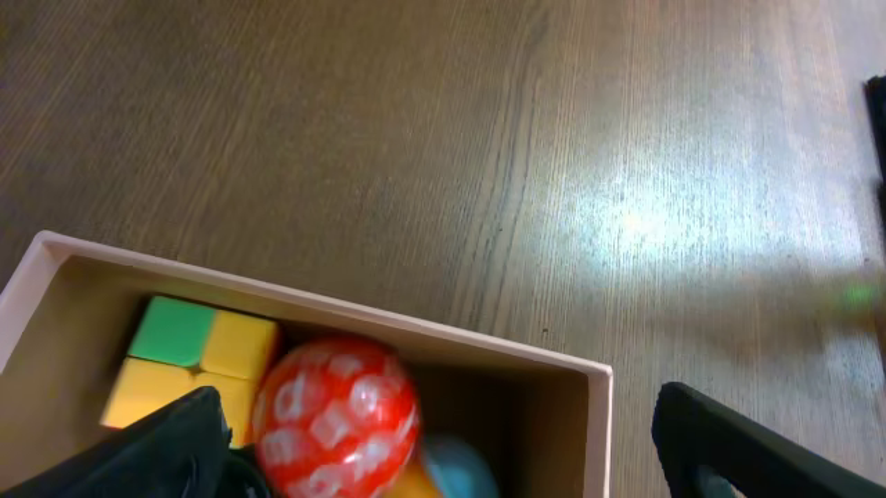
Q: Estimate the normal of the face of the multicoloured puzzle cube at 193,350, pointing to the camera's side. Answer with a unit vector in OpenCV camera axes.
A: [0.16, -0.23, -0.96]
